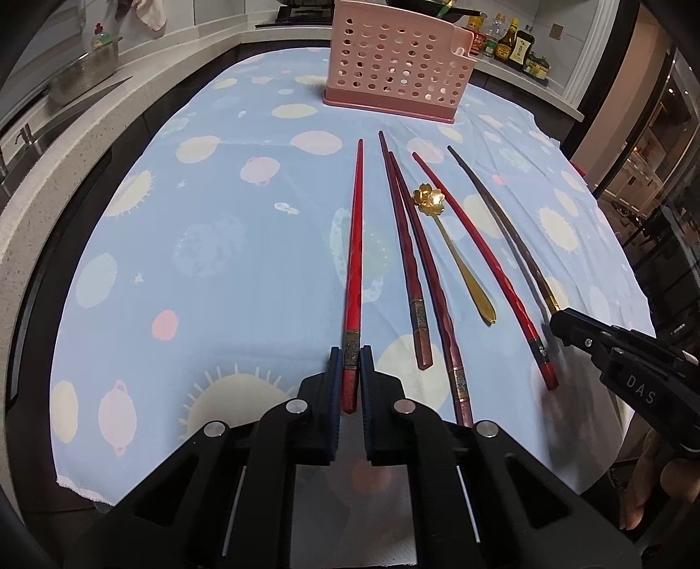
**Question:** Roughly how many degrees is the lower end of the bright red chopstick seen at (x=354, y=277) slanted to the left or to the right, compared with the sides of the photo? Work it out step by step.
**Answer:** Ends: lower (x=347, y=414); upper (x=360, y=139)
Result: 3° to the left

